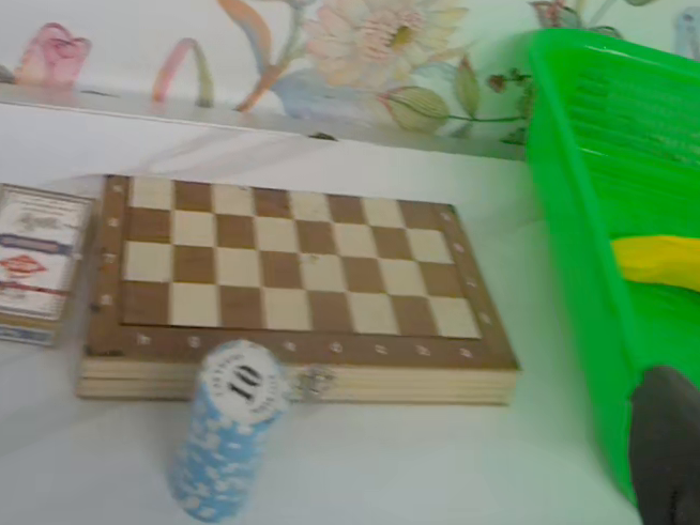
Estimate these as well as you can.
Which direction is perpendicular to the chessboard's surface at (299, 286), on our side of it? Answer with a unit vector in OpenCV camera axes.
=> x=0.28, y=-0.66, z=-0.70
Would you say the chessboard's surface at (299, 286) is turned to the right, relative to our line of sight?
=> yes
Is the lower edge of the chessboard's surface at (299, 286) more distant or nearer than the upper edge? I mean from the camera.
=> nearer
